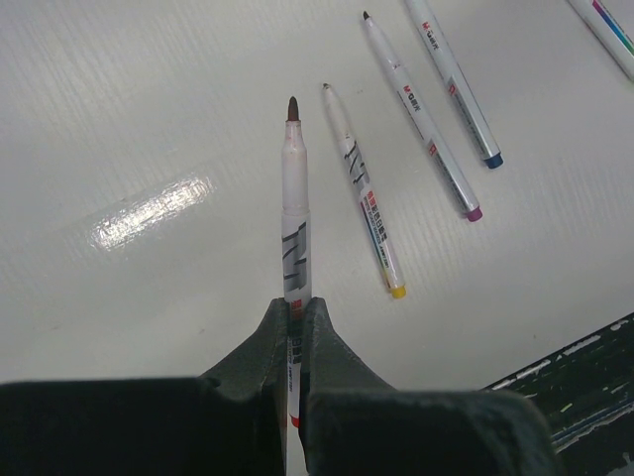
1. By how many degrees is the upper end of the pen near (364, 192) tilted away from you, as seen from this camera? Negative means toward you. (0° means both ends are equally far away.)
-8
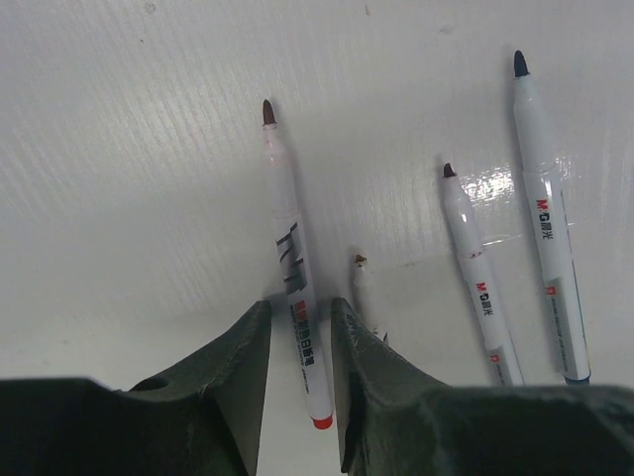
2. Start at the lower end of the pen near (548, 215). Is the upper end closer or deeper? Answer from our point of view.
closer
